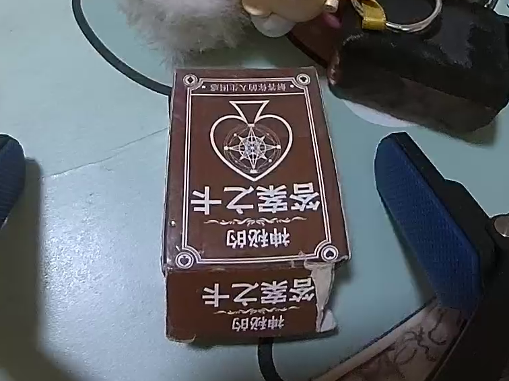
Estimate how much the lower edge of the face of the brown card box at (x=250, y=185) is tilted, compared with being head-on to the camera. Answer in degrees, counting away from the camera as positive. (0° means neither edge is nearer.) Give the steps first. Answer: Normal (right, down, forward): x=0.09, y=-0.37, z=-0.92
Result: -23
